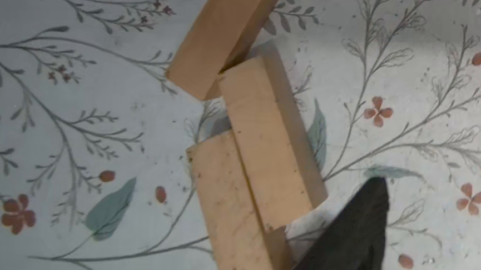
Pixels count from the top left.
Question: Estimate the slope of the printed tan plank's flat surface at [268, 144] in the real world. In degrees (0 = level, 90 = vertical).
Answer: 1°

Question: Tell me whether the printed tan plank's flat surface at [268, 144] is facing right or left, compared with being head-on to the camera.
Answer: left

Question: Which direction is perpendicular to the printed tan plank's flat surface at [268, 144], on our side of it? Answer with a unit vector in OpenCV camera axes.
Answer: x=-0.57, y=0.18, z=-0.80

